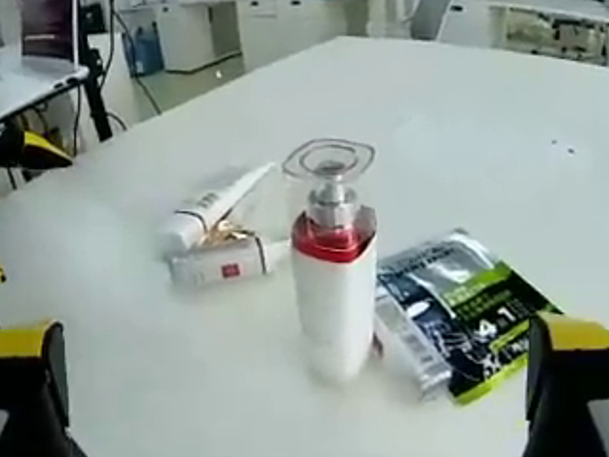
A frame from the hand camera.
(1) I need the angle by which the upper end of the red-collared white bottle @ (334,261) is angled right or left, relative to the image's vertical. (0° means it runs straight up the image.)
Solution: left by 2 deg
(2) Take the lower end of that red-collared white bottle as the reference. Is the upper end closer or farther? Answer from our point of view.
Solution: closer
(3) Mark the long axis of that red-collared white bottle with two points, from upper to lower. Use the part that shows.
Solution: (329,139) and (336,382)
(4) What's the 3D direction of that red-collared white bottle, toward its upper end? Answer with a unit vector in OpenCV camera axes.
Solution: (-0.06, -0.86, -0.51)
